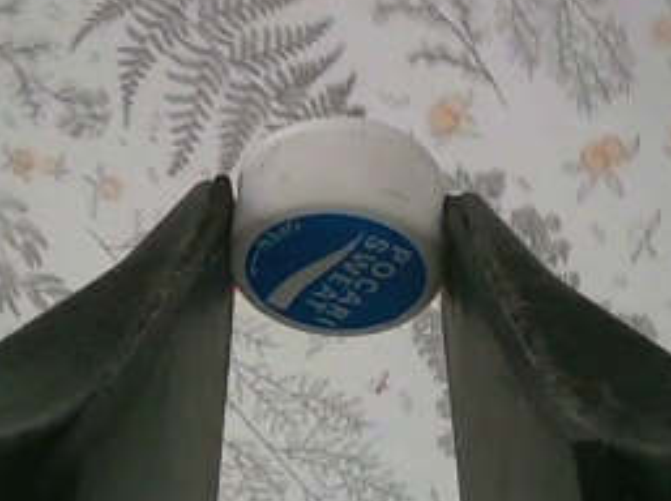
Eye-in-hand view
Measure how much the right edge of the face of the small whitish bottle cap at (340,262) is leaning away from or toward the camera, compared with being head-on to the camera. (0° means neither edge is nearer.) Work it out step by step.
Normal (right, down, forward): x=-0.05, y=0.74, z=-0.67
Result: toward by 4 degrees

